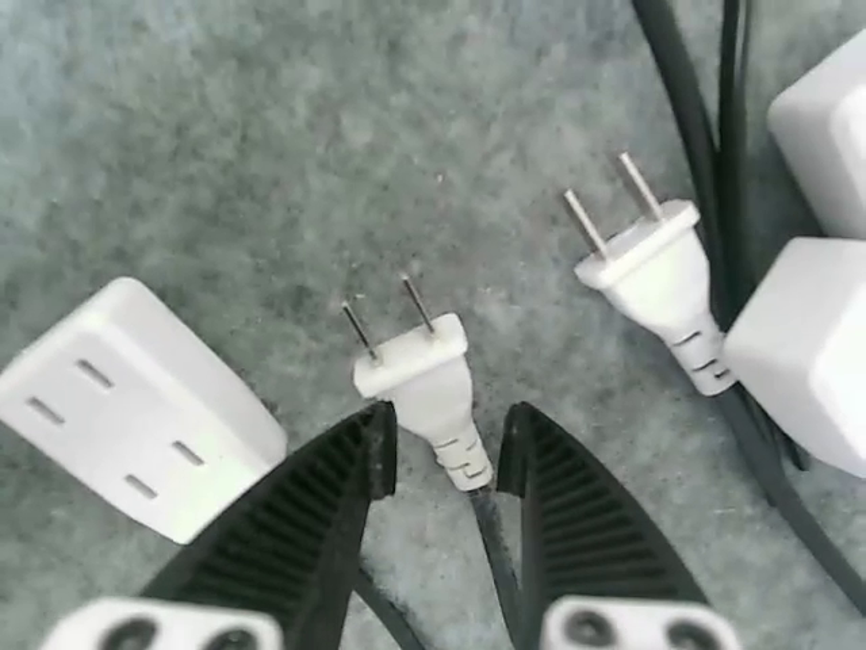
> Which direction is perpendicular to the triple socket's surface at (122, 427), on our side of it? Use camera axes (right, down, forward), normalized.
x=0.11, y=0.36, z=-0.93
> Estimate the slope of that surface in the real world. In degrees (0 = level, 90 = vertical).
6°
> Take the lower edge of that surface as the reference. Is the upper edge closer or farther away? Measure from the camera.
Closer
